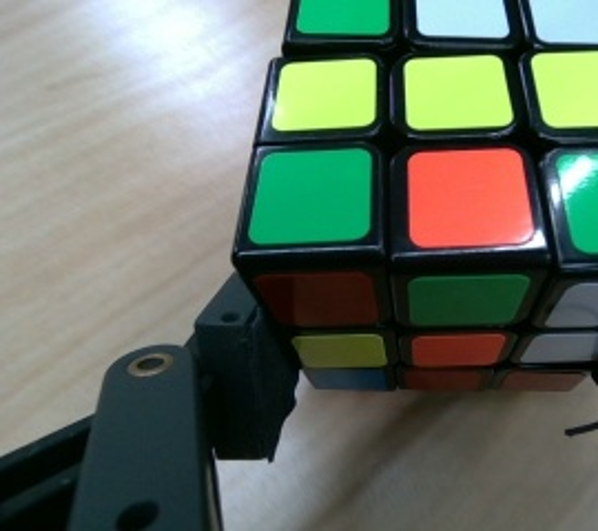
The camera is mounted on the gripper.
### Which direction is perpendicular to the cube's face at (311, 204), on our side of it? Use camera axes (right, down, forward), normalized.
(-0.21, -0.42, -0.88)

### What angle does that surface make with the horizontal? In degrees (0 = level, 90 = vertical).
3 deg

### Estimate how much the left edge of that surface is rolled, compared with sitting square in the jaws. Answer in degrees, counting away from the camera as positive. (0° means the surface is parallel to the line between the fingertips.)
2

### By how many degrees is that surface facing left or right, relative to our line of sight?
12 deg left

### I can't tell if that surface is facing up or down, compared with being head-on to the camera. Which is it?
up

